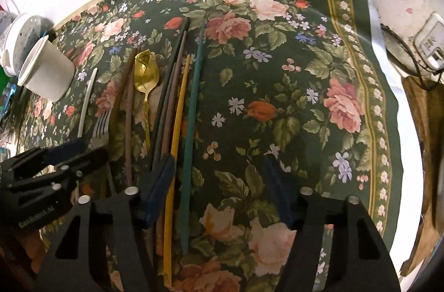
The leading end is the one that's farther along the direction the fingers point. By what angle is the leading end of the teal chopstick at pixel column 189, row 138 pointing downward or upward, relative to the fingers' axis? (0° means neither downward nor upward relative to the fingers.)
Up by 55 degrees
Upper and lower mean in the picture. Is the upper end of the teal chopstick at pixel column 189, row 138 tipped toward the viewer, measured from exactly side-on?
No
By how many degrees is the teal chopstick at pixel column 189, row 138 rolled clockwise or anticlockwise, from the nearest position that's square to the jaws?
Clockwise by 3 degrees
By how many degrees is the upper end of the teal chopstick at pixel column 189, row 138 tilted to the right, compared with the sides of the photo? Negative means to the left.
5
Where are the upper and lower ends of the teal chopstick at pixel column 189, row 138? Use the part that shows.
column 204, row 23 and column 183, row 253
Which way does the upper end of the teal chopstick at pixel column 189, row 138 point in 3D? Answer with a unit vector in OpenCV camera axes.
(0.04, -0.98, 0.17)
